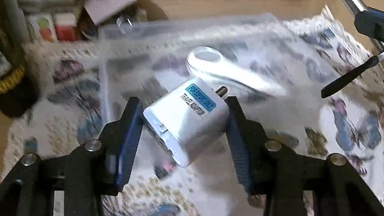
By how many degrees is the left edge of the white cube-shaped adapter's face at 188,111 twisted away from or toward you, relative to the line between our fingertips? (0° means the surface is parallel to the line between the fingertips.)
Toward me by 7 degrees.
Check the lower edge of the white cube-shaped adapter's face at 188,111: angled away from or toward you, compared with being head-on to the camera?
Toward me.
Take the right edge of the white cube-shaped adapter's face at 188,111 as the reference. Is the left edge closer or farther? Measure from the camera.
Closer.
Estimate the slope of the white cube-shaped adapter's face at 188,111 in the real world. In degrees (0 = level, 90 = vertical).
20 degrees.
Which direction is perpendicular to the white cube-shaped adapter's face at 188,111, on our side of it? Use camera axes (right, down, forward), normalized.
[0.18, -0.32, -0.93]
